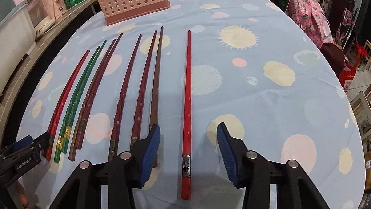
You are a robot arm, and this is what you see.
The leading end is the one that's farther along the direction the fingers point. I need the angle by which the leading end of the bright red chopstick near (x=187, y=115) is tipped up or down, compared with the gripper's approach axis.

up by 38 degrees

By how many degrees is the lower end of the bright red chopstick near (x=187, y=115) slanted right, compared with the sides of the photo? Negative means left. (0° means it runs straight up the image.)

-1

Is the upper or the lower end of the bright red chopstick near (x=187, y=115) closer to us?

lower

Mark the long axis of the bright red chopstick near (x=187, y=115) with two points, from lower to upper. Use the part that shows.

(x=185, y=199) and (x=189, y=30)

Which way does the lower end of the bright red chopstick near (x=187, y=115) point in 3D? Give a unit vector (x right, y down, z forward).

(-0.03, 0.85, -0.52)

